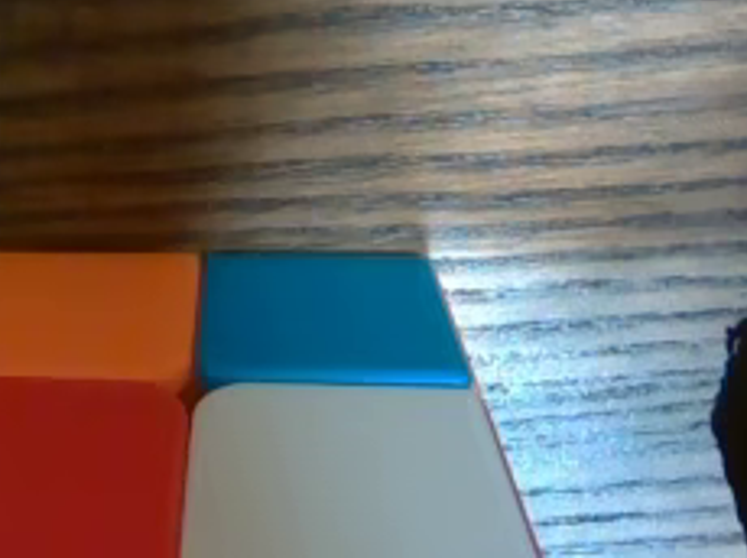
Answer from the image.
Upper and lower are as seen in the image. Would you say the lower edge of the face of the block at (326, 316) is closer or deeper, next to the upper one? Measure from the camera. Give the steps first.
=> Normal (right, down, forward): (0.05, -0.90, -0.44)
Result: closer
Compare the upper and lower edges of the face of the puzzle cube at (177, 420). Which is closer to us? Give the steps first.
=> Normal (right, down, forward): (0.04, -0.89, -0.45)
Result: the lower edge
